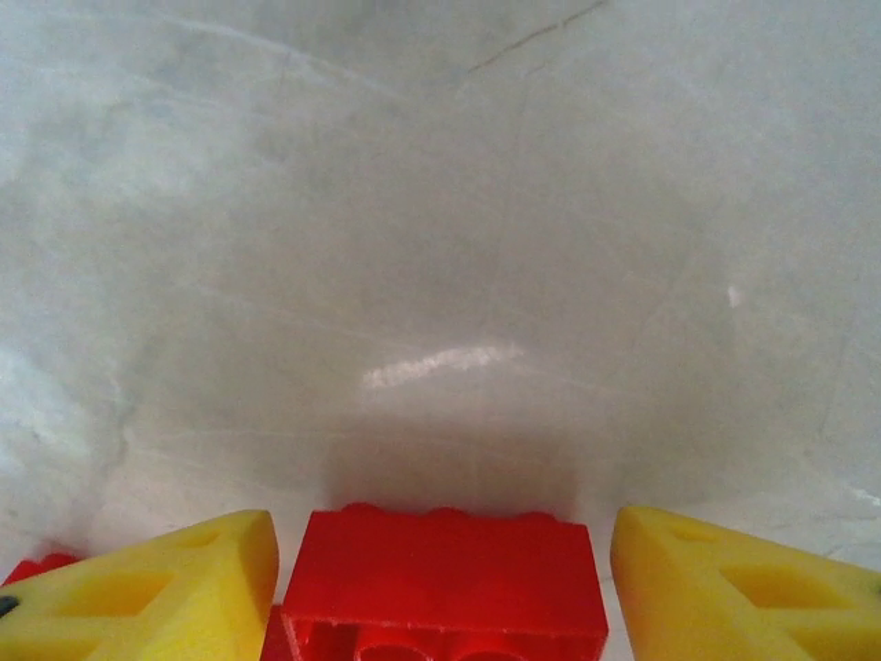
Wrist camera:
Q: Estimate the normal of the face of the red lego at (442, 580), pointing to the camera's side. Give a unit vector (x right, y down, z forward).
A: [0.01, -0.83, -0.56]
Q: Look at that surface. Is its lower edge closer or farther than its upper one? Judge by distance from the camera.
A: closer
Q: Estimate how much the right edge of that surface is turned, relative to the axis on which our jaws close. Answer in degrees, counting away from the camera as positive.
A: 1
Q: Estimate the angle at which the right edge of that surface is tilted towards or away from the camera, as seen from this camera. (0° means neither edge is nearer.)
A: 1° away from the camera
